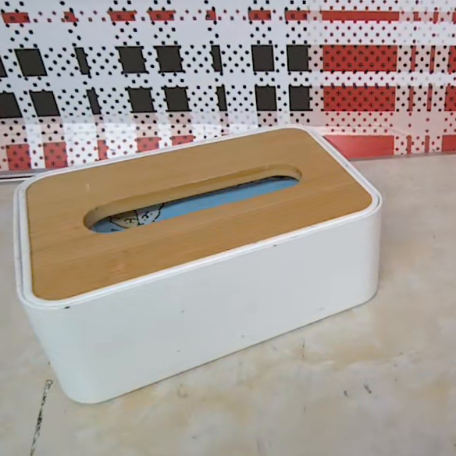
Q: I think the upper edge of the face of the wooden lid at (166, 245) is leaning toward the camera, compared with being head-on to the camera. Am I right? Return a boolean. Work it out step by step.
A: Normal (right, down, forward): x=-0.12, y=-0.83, z=-0.55
Result: False
